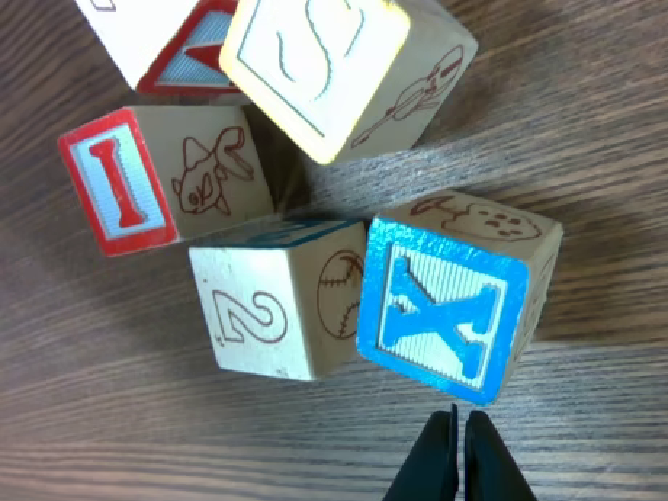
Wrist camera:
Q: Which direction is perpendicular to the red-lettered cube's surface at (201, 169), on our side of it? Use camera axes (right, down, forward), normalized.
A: x=0.76, y=-0.12, z=-0.64
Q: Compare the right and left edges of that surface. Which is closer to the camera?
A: the left edge
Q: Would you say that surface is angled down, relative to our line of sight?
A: nope
